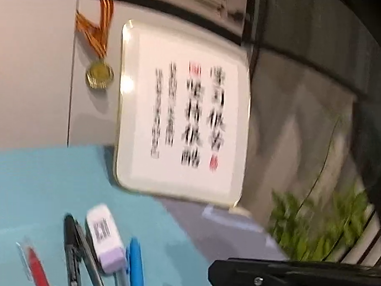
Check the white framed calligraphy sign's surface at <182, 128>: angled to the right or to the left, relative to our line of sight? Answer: right
